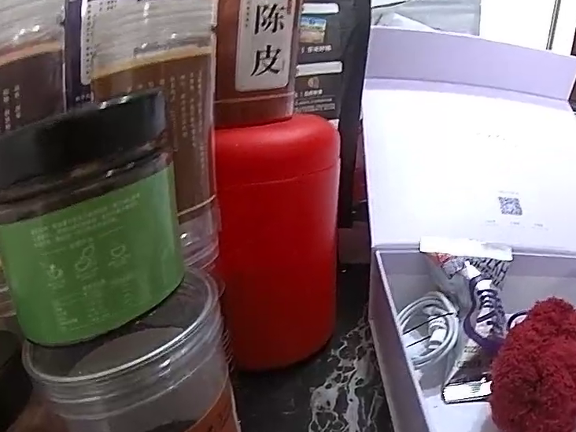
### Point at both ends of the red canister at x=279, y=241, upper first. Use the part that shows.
x=284, y=115 and x=284, y=367

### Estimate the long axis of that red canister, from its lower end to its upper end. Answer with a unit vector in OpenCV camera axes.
(-0.01, -0.96, -0.29)

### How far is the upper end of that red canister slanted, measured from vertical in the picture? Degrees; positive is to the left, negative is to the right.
0

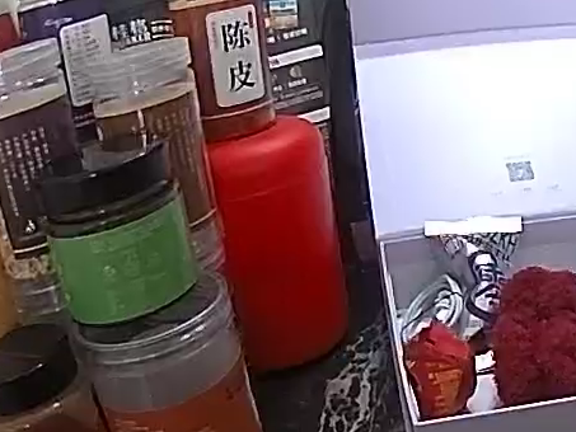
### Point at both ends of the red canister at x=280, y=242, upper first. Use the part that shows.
x=266, y=118 and x=297, y=366

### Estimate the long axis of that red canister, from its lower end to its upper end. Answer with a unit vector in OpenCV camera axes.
(-0.12, -0.95, -0.28)

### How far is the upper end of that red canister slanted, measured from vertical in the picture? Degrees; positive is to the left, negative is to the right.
7

